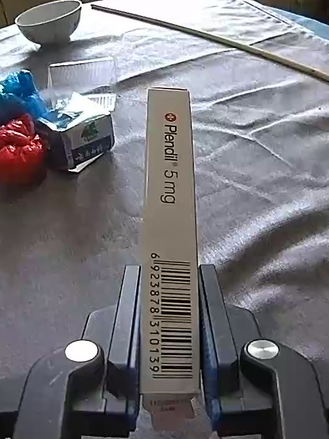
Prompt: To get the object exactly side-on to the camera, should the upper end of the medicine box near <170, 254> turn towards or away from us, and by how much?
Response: Turn it 28° towards us.

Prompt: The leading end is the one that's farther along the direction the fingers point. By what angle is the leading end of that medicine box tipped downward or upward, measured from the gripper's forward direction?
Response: 41° upward.

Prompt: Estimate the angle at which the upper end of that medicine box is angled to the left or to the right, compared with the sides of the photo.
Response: 0°.

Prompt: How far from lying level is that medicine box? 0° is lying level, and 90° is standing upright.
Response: 12°.

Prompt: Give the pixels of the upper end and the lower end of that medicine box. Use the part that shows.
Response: <169, 86> and <171, 421>

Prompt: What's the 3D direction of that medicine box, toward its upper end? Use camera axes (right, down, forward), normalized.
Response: [0.00, -0.89, 0.47]

